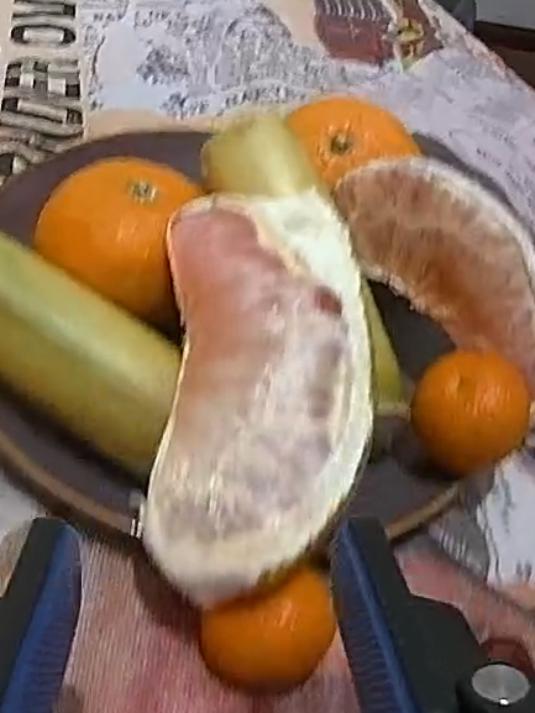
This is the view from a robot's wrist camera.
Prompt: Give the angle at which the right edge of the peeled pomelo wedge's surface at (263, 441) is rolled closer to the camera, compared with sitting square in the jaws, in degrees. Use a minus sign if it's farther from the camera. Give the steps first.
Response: Normal (right, down, forward): [0.06, -0.43, -0.90]
Line between the fingertips: [1.00, 0.01, 0.09]
Result: 1

